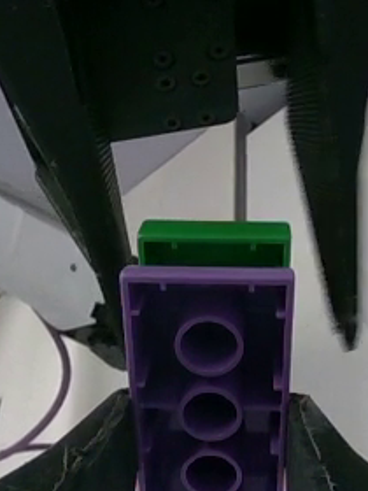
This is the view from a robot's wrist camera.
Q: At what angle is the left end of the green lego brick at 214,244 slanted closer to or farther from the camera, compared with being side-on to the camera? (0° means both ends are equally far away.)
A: farther from the camera by 3 degrees
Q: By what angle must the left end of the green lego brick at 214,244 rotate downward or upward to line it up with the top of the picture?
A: 0 degrees
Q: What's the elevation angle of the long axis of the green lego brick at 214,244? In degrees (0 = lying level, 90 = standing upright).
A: 46 degrees
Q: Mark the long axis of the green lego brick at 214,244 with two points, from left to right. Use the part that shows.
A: 138,244 and 290,244
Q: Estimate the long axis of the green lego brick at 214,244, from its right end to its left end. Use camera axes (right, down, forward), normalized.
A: (-1.00, 0.01, 0.09)
